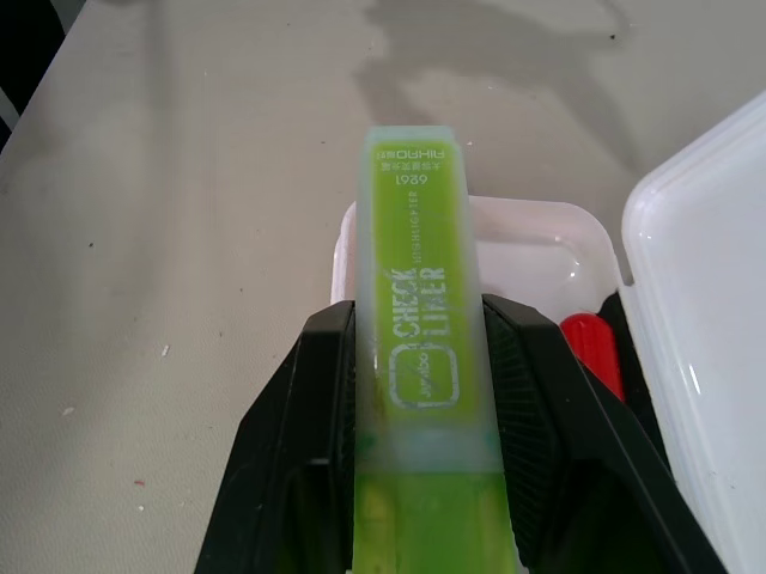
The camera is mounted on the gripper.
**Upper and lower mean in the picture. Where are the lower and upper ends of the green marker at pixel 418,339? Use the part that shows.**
430,573 and 407,125

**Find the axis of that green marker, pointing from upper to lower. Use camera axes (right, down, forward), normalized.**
[0.01, 0.88, -0.48]

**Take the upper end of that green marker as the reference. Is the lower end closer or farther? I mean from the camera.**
closer

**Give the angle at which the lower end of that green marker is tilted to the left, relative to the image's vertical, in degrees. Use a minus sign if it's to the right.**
-3

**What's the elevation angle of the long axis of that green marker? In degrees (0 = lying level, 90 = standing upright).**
1 deg

